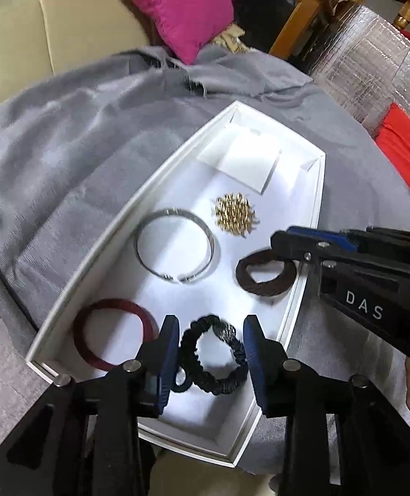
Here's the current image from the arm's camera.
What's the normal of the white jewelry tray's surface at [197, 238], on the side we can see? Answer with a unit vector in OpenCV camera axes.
[0.27, -0.43, -0.86]

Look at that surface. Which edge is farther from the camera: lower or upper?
the upper edge

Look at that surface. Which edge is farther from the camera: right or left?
the right edge

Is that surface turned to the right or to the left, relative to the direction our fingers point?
to the right

